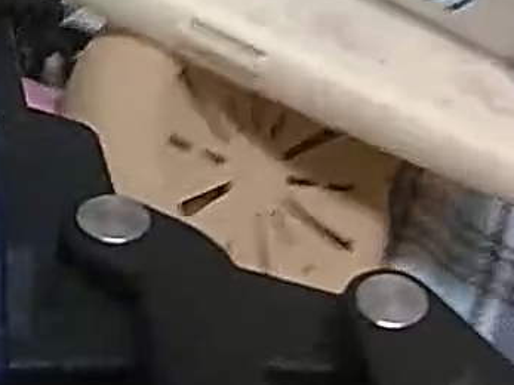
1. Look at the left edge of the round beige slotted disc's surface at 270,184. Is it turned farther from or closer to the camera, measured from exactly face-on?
Closer to the camera.
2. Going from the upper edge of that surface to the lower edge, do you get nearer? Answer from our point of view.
Yes.
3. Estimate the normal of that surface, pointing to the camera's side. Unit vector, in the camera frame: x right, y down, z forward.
(0.51, -0.36, -0.78)
